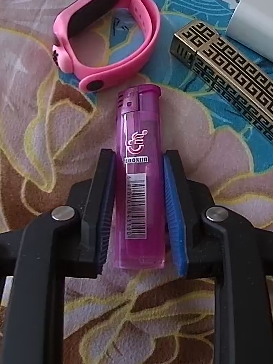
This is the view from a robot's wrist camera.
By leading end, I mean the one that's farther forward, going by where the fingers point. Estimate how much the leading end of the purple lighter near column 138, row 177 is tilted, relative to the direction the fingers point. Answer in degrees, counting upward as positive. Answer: 43
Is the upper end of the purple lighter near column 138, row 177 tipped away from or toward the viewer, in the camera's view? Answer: away
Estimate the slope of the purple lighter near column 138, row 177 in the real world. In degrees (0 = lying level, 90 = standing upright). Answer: 2 degrees
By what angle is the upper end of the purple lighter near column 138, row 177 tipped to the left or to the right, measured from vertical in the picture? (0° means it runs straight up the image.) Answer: 0 degrees
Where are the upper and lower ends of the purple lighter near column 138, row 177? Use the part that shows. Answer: column 138, row 84 and column 138, row 269
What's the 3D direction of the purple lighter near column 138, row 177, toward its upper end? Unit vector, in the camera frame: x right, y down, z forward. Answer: (0.00, -0.98, 0.20)
